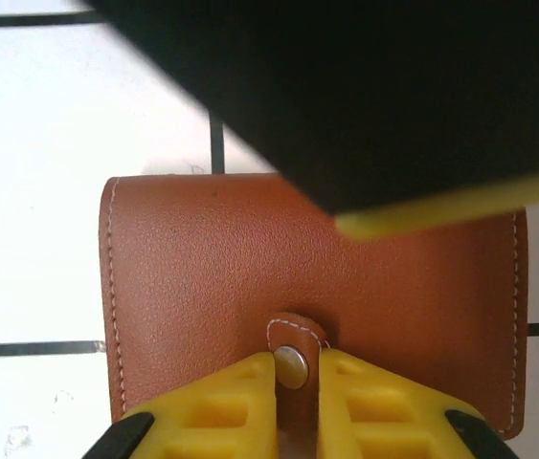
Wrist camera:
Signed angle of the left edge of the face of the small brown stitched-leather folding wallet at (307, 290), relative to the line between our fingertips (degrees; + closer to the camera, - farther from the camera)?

-1

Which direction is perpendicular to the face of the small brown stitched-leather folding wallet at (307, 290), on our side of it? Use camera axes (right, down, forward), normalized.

(-0.09, 0.01, -1.00)

